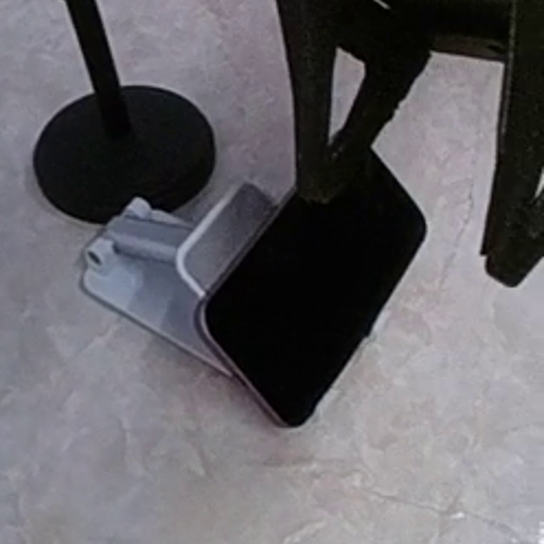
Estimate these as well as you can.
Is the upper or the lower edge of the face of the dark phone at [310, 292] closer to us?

lower

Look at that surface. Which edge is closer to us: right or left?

left

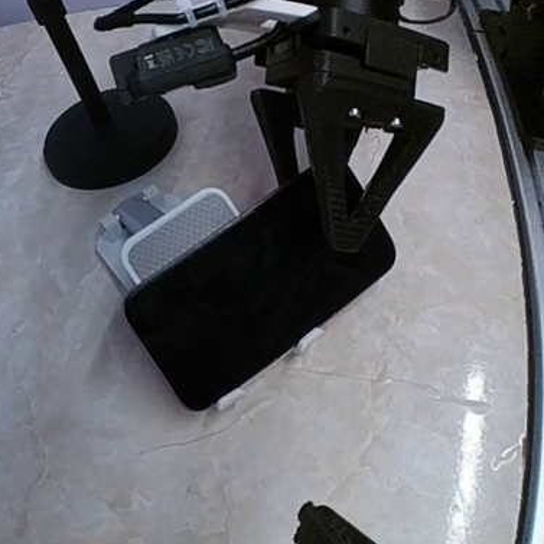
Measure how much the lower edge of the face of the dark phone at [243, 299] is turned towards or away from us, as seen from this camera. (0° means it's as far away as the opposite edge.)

11 degrees away

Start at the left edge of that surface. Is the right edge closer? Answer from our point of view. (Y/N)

N

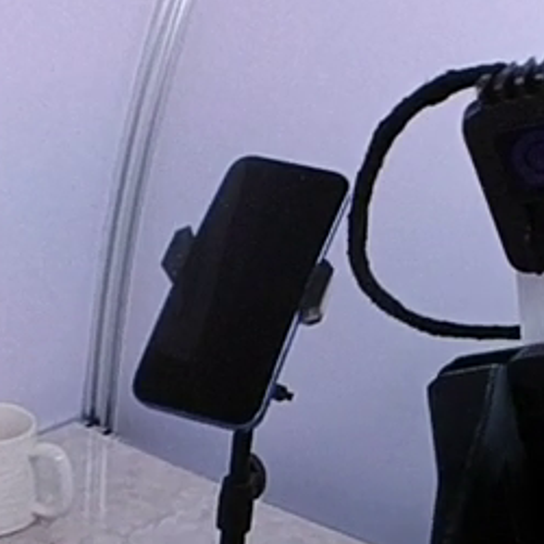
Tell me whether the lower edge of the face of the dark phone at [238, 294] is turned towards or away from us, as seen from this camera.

towards

